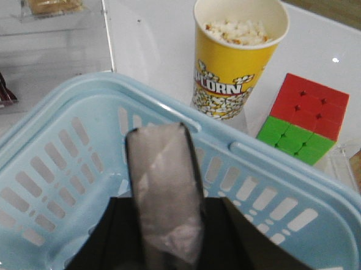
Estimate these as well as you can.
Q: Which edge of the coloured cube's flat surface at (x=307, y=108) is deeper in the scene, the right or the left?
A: right
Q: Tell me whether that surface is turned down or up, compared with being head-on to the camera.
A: up
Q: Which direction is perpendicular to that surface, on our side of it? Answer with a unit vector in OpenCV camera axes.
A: [0.08, -0.52, -0.85]
